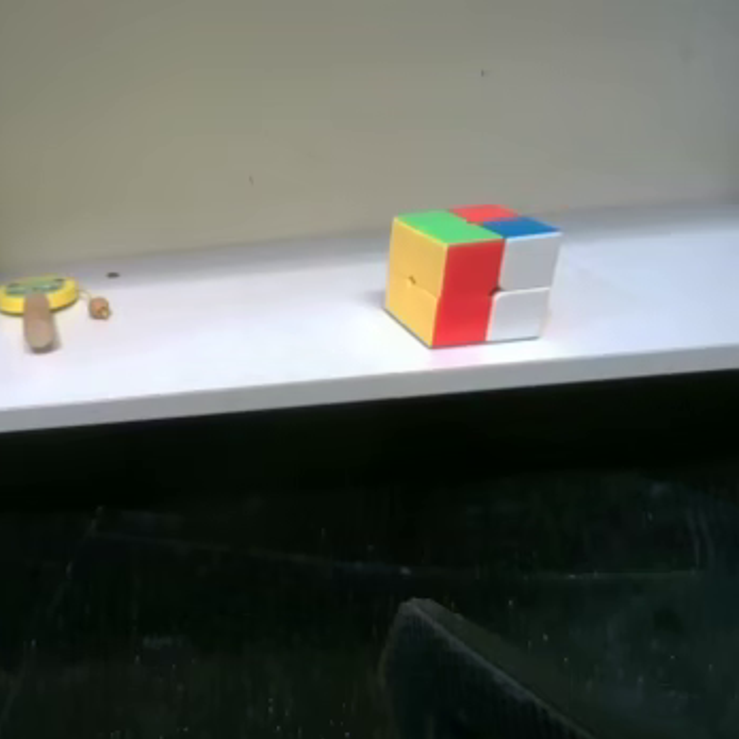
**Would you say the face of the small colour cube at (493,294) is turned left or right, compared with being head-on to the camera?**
right

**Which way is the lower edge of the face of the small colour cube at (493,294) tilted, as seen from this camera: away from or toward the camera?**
away

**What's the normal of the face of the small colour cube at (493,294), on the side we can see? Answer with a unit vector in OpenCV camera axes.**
x=0.35, y=0.43, z=-0.83

